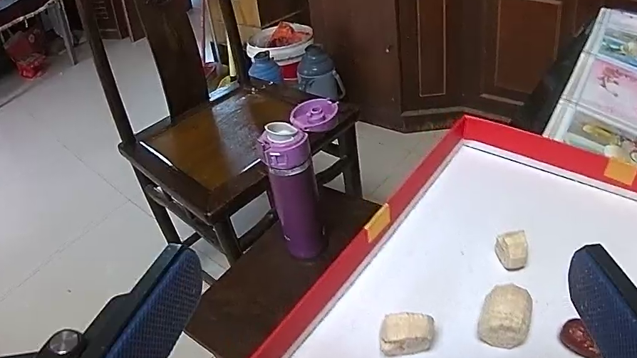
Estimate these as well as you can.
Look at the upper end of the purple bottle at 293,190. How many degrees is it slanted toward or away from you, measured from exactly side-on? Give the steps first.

Ends: upper 279,121; lower 309,259
Axis, lower to upper (right, down, forward): x=-0.13, y=-0.79, z=-0.60
Result: 39° toward

